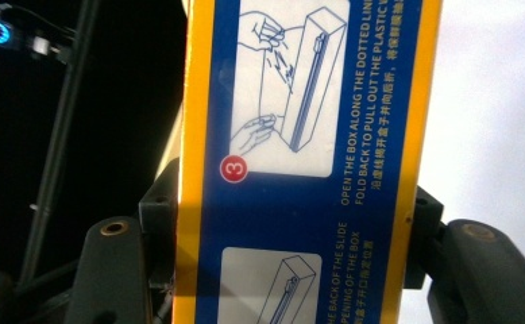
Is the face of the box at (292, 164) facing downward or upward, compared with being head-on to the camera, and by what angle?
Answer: 7 degrees downward
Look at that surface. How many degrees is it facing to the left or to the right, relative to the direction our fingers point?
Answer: 3 degrees to the left
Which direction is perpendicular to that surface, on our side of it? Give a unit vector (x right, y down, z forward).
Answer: (0.01, 0.11, -0.99)
